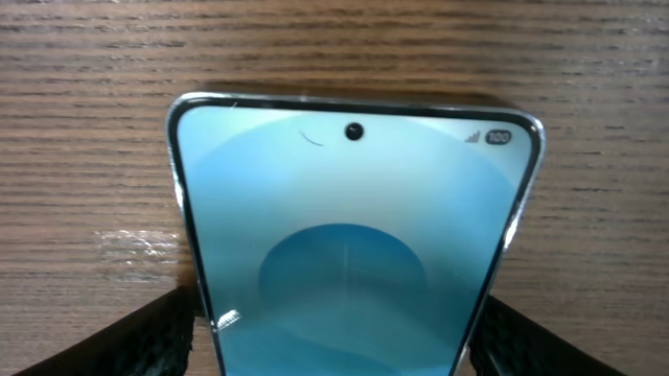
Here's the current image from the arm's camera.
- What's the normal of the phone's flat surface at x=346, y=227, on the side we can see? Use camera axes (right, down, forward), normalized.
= (-0.03, 0.46, -0.89)
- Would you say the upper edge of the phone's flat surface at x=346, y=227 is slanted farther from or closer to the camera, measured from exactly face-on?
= closer
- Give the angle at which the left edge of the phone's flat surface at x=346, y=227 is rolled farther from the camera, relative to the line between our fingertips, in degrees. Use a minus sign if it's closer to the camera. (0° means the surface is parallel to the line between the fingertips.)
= 1
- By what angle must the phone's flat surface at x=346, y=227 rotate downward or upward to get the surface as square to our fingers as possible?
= turn it 2 degrees up
